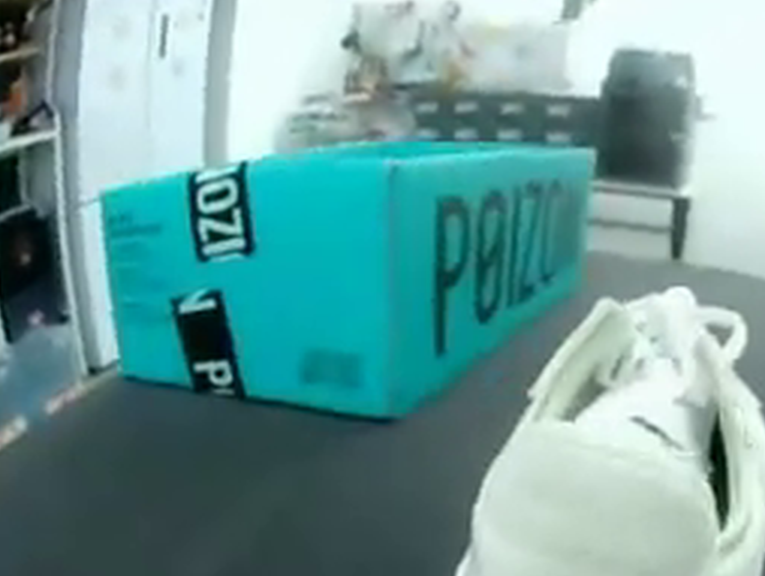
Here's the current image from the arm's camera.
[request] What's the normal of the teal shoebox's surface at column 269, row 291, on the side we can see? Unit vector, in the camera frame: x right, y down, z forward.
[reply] (-0.53, 0.24, -0.82)
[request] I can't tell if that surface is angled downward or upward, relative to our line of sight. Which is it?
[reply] Downward
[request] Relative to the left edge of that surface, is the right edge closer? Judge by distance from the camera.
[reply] Yep
